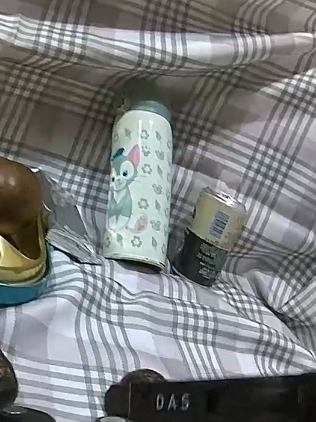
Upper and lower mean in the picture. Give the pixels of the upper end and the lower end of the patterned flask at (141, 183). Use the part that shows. (142, 98) and (135, 267)
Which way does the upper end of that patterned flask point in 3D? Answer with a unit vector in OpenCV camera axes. [0.08, -0.96, 0.28]
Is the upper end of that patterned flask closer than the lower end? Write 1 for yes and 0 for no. 0
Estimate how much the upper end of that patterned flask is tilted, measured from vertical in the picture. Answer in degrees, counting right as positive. 3
